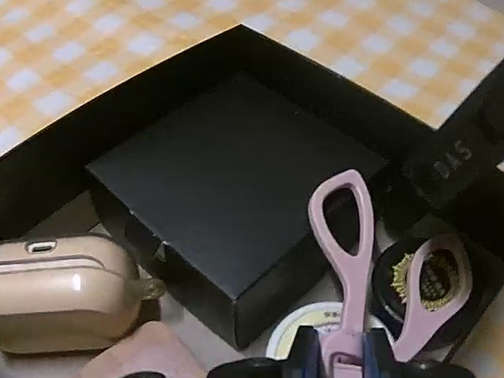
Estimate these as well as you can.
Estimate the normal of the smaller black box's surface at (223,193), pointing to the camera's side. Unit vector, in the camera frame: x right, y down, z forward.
x=0.00, y=-0.65, z=-0.76
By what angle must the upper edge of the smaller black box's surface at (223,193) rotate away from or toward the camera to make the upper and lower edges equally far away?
Turn it 40 degrees toward the camera.
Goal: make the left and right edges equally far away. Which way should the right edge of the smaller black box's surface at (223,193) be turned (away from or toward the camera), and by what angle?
Turn it 3 degrees away from the camera.
